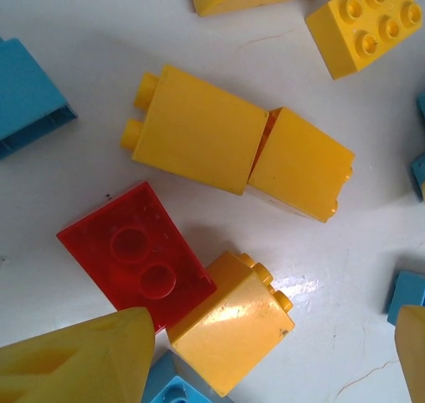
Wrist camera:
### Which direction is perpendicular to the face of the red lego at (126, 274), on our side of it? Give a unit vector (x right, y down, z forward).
x=0.31, y=0.09, z=-0.95

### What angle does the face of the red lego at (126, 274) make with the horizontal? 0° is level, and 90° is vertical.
2 degrees

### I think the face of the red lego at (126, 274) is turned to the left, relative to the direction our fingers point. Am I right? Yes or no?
no

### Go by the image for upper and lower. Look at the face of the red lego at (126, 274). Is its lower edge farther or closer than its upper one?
farther

